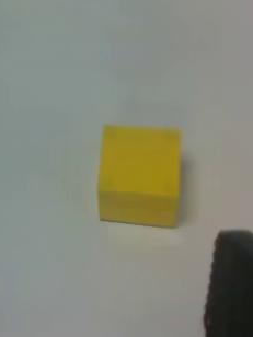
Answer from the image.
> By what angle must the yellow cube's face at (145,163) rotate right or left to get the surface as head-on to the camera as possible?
Turn it 2 degrees left.
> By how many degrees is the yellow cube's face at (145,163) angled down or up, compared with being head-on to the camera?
30 degrees up.
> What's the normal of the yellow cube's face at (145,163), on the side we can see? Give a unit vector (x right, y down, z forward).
(0.01, -0.49, -0.87)
